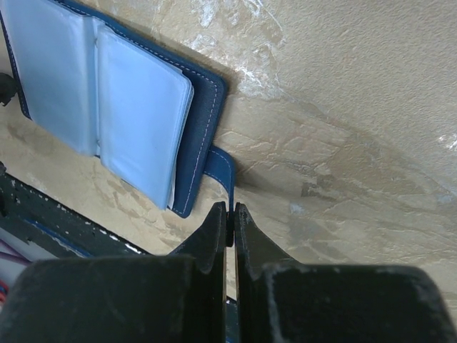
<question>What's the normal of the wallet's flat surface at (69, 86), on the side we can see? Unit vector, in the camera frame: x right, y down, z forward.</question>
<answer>[-0.48, 0.47, -0.74]</answer>
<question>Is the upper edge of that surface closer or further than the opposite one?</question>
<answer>closer</answer>
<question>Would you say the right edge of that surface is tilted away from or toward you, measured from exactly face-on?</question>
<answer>toward</answer>
